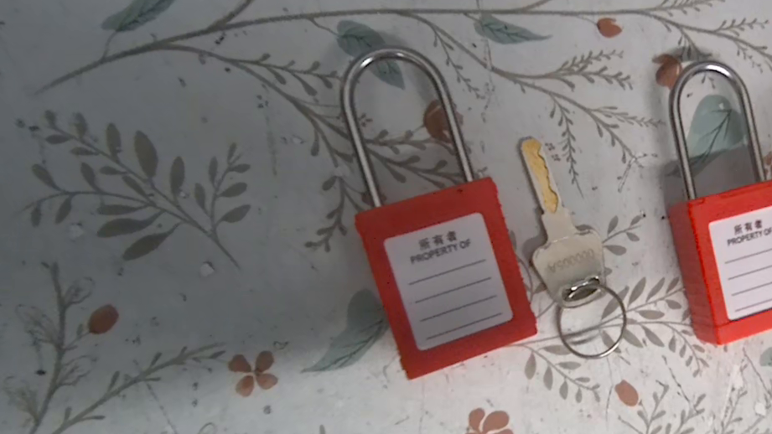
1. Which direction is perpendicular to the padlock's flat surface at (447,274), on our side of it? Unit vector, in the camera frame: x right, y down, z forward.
x=-0.12, y=-0.08, z=-0.99
